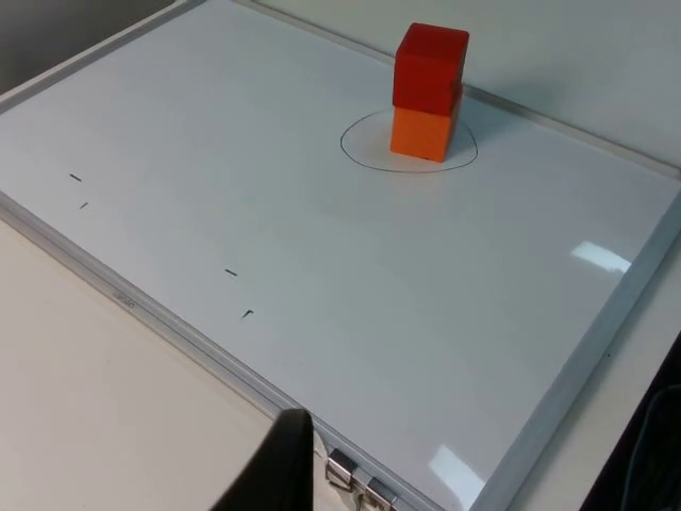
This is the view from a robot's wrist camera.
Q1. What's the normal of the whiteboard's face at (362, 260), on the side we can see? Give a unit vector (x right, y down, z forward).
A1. x=-0.03, y=-0.67, z=-0.74

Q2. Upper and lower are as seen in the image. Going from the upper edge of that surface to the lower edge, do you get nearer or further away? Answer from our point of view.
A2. nearer

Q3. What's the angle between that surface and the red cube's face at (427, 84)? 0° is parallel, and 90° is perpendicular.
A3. 88°

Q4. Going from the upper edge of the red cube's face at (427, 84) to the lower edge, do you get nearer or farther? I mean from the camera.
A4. farther

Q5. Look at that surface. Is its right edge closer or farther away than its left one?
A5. closer

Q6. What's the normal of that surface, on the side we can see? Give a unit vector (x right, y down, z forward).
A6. x=-0.33, y=0.69, z=-0.65

